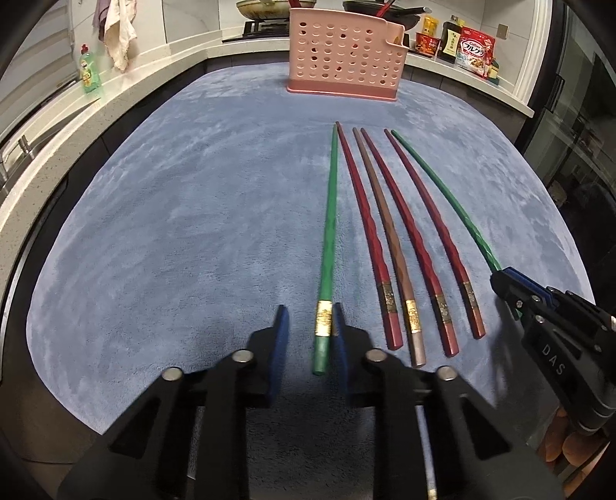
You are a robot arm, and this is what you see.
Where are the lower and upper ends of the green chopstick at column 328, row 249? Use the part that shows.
column 318, row 374 and column 335, row 124
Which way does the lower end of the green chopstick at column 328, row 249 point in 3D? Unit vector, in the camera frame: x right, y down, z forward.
x=-0.10, y=0.83, z=-0.55
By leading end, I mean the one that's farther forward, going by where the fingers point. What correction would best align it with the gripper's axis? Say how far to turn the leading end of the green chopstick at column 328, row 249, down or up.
Turn it 41° down.
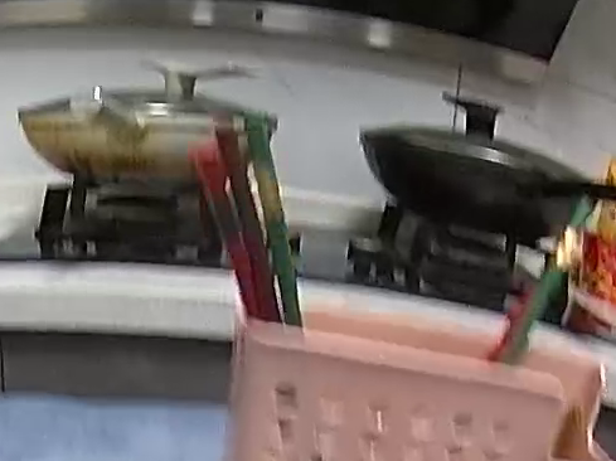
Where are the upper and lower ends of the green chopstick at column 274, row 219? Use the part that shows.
column 251, row 113 and column 294, row 327
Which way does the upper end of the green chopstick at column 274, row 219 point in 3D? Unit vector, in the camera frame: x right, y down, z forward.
x=-0.14, y=-0.96, z=-0.23
